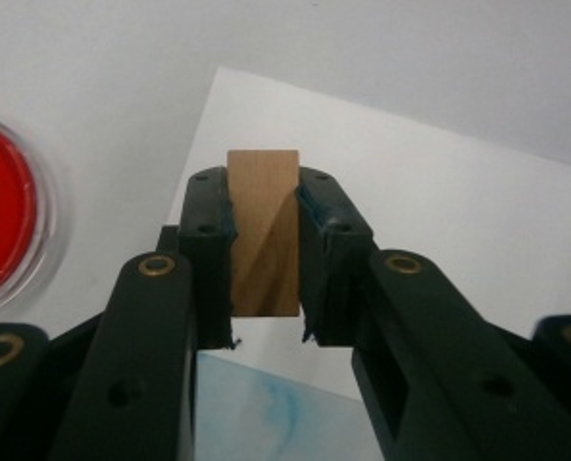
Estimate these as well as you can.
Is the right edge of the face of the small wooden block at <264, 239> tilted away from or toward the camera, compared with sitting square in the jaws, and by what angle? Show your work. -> Normal (right, down, forward): [0.12, 0.14, -0.98]
Line between the fingertips: [0.99, 0.00, 0.12]
Result: 0°
